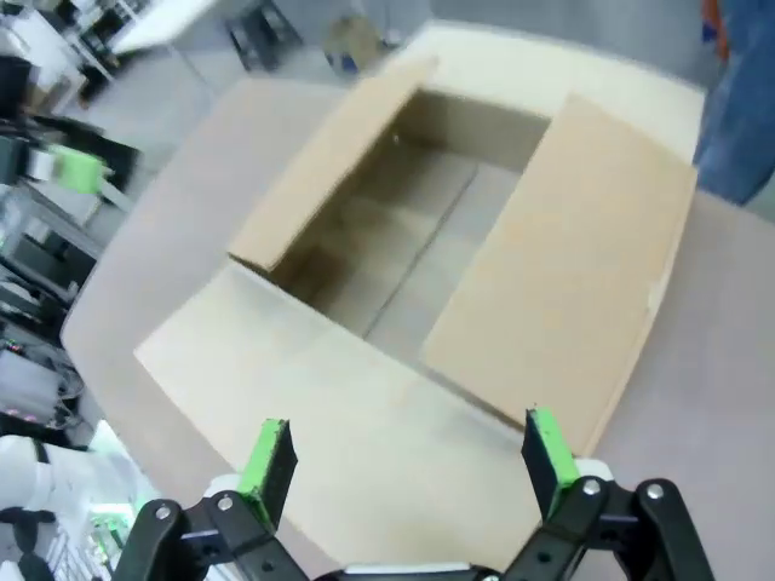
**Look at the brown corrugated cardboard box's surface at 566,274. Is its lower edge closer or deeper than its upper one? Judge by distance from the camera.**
Closer

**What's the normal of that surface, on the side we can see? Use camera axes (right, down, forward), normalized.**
[-0.08, -0.26, -0.96]

